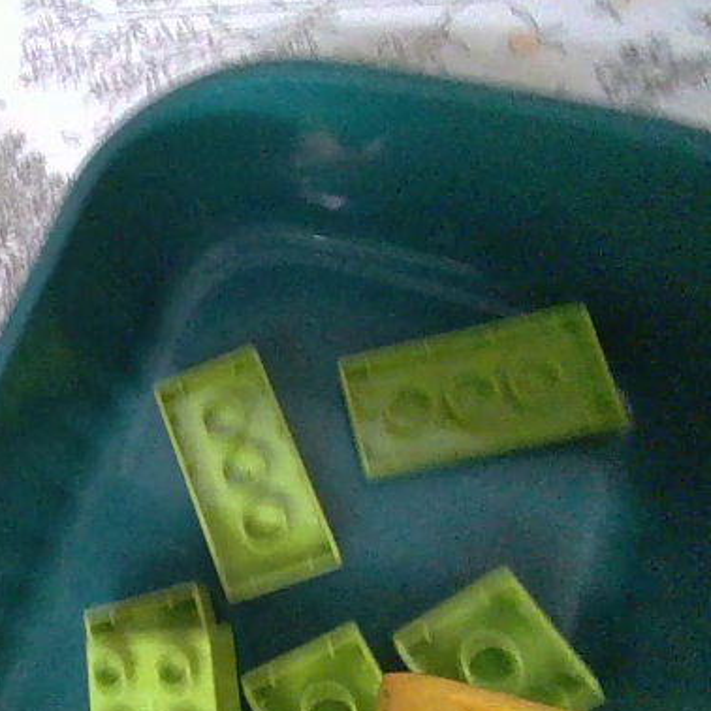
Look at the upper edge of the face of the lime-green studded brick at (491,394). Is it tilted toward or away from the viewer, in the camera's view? away
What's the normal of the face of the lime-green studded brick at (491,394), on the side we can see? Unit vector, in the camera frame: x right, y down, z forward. (0.04, -0.20, -0.98)
